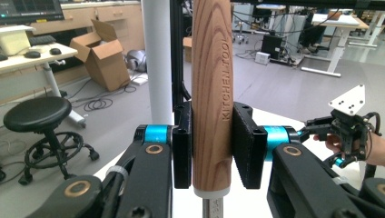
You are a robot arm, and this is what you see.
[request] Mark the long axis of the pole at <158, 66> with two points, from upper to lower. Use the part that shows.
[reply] <155, 0> and <161, 124>
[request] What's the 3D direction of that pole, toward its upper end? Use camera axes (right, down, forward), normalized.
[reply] x=0.04, y=-0.86, z=-0.51
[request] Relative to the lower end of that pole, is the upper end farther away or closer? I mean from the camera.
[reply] closer
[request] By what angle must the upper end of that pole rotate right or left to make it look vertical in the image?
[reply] turn it right by 3°
